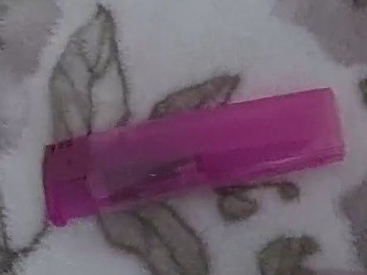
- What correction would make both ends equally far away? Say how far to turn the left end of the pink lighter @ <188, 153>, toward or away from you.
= Turn it 7° toward me
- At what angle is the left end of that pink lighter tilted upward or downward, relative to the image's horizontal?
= 11° downward
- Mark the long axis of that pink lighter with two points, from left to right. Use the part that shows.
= <40, 186> and <341, 125>
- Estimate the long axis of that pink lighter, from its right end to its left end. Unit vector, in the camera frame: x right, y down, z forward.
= x=-0.98, y=0.17, z=0.11
